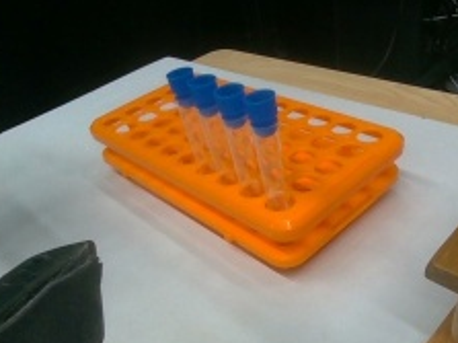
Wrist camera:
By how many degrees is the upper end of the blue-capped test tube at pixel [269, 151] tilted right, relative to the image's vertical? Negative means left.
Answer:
-10
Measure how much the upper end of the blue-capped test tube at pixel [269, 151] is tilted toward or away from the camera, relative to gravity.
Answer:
3° toward.
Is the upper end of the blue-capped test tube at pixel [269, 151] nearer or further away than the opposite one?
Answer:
Nearer.
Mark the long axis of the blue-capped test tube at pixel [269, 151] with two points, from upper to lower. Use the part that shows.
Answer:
[258, 90] and [279, 209]
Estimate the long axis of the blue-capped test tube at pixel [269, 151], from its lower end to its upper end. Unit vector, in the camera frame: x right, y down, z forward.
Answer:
[-0.20, -0.79, -0.58]
